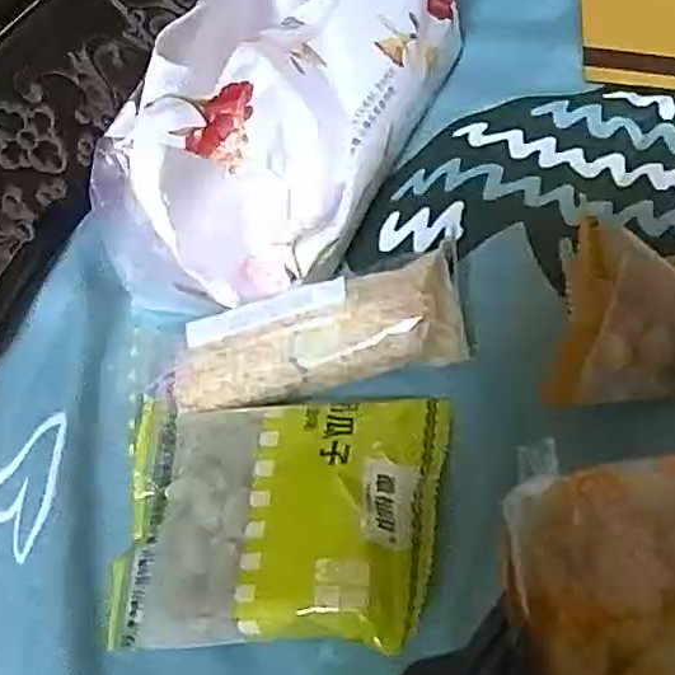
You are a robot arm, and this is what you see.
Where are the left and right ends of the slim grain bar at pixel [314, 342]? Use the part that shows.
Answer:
[169, 384] and [462, 303]
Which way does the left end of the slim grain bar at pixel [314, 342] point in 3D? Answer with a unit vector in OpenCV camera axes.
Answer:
x=-0.95, y=0.24, z=0.18
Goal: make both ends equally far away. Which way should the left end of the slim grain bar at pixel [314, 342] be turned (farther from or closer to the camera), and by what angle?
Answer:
turn it closer to the camera by 13 degrees
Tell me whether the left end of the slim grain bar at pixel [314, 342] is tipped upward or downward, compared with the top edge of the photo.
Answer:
down
